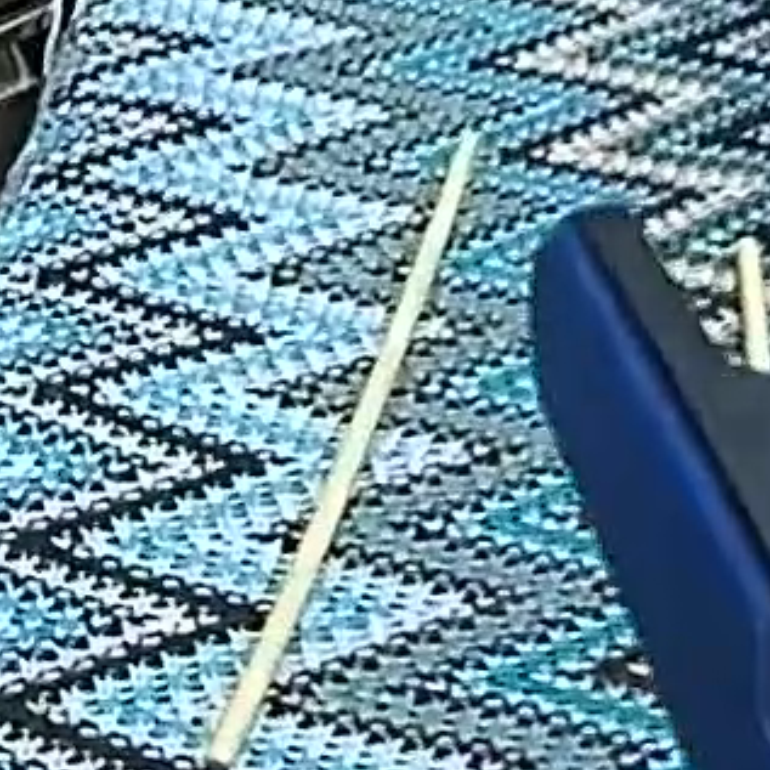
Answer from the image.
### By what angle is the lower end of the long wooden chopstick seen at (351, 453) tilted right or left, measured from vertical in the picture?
left by 22°

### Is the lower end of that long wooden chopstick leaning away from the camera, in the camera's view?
no

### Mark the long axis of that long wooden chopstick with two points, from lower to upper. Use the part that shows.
(215, 766) and (473, 132)

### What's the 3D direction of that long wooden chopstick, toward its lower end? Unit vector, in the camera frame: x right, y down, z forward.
(-0.27, 0.73, -0.63)

